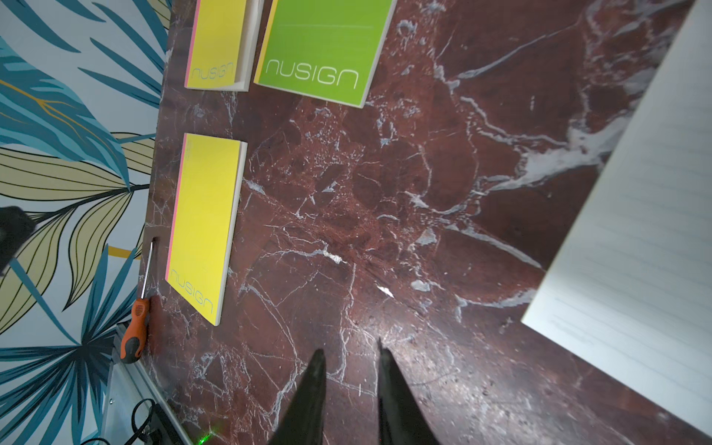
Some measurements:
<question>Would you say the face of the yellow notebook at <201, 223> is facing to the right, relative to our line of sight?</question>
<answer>no</answer>
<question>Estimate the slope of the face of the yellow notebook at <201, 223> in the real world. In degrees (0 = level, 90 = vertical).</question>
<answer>0°</answer>
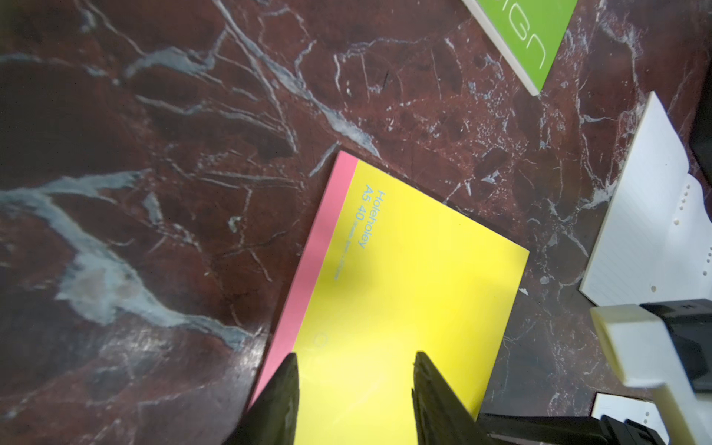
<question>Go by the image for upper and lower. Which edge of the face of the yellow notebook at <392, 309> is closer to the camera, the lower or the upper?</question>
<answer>upper</answer>
